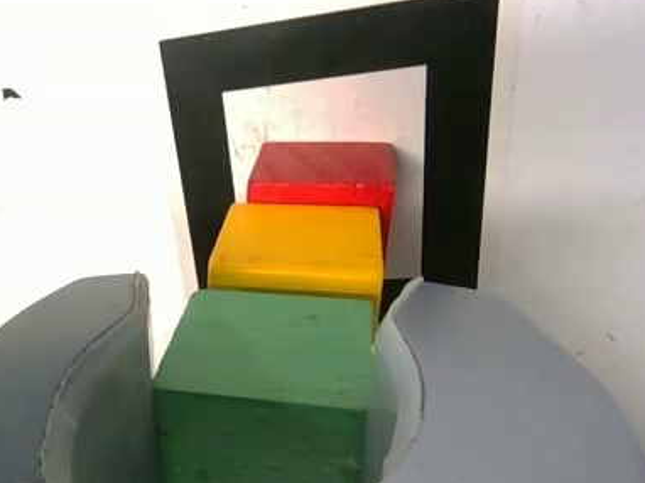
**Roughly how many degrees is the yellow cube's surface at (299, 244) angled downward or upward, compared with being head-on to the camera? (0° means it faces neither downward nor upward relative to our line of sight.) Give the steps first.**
Normal (right, down, forward): x=0.05, y=-0.91, z=-0.42
Result: 65° up

